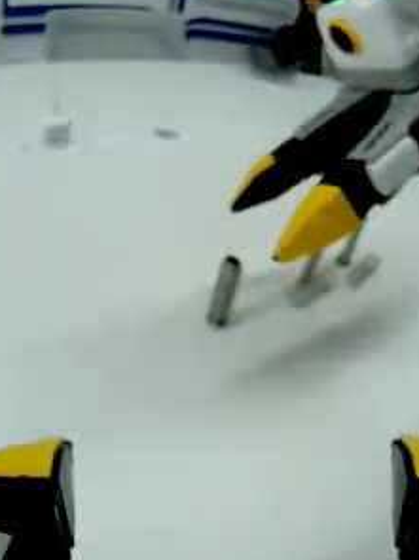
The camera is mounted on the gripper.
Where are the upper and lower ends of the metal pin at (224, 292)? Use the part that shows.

(234, 257) and (215, 326)

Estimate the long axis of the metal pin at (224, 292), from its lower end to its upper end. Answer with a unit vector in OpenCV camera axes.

x=0.18, y=-0.76, z=-0.62

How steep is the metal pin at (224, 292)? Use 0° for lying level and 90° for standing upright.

89°.

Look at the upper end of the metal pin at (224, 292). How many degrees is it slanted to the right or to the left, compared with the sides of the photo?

Right by 15°.

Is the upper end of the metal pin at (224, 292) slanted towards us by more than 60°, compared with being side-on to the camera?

No.

